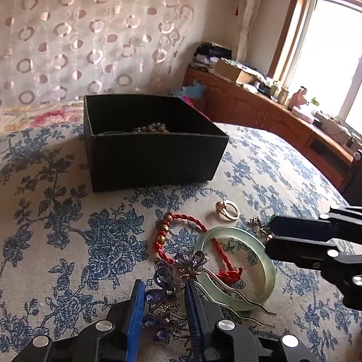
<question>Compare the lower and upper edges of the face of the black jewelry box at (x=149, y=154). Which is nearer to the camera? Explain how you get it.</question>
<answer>Normal (right, down, forward): x=0.40, y=0.62, z=-0.67
Result: The upper edge</answer>
